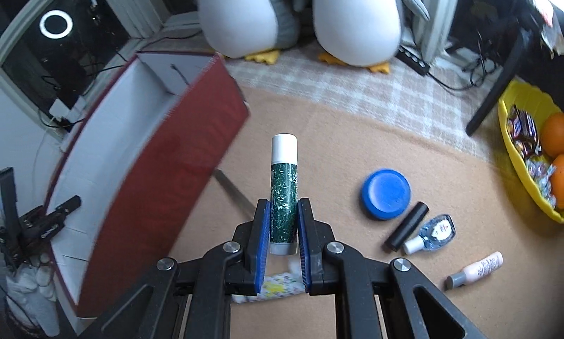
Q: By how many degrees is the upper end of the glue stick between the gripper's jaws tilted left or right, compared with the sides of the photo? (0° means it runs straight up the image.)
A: right by 1 deg
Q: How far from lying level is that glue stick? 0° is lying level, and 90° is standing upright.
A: 9 deg
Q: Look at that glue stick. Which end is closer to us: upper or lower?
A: lower
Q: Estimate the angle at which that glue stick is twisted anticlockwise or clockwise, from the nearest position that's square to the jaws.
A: clockwise by 1 deg
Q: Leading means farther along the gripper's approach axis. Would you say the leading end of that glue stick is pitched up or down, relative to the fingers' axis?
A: up
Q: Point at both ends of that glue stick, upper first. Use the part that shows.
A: [284, 133] and [282, 255]
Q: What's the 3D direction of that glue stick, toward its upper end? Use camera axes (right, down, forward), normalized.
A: [0.02, -0.97, 0.24]
